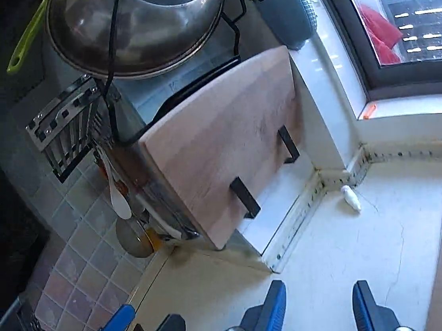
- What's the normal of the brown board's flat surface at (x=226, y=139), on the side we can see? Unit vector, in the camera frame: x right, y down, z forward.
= (0.71, 0.17, -0.69)
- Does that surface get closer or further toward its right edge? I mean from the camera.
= further
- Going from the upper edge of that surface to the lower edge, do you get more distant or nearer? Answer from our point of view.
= more distant
